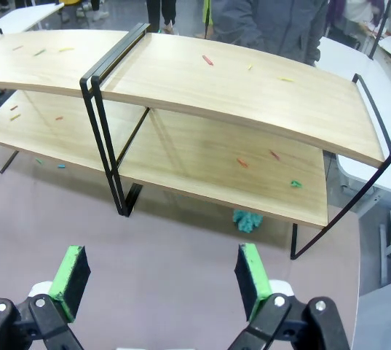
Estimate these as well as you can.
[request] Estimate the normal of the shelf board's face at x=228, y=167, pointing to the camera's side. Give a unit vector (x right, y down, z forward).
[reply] x=0.09, y=-0.60, z=-0.80
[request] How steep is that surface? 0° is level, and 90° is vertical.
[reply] 1 degree
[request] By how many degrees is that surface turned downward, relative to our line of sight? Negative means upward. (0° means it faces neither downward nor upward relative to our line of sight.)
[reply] -39
